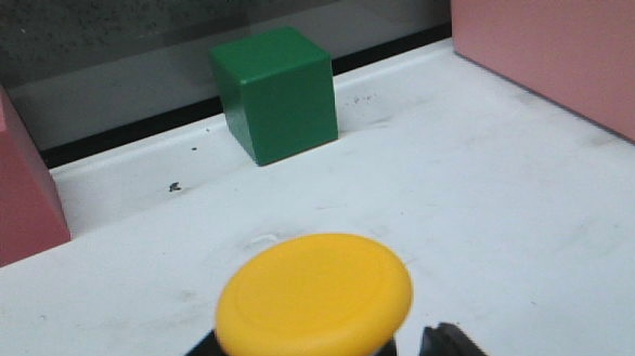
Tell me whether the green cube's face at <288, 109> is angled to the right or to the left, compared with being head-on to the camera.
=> To the right
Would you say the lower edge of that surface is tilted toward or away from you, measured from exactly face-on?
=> Away from me
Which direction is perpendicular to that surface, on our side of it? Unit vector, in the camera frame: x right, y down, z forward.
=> (0.42, 0.49, -0.77)
